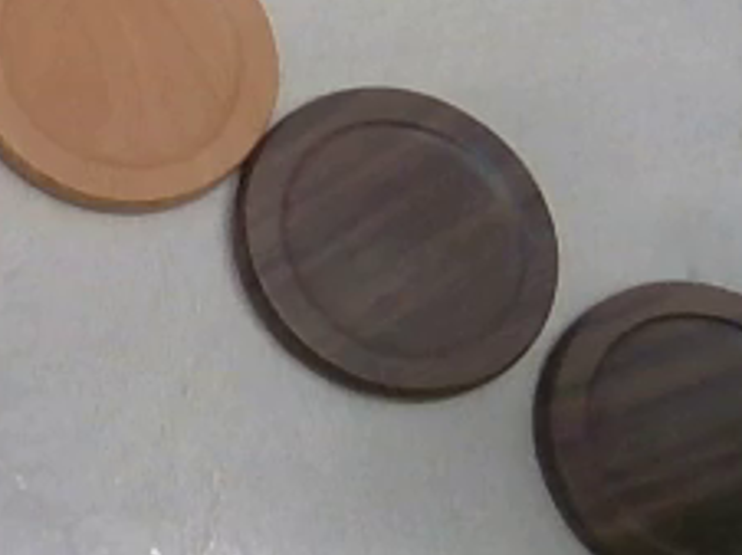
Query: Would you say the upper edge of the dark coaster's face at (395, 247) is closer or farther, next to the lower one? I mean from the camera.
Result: Farther
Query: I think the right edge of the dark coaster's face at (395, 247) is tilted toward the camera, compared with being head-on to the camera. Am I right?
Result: No
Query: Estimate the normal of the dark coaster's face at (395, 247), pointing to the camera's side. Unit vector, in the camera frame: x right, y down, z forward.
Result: x=0.48, y=-0.35, z=-0.81
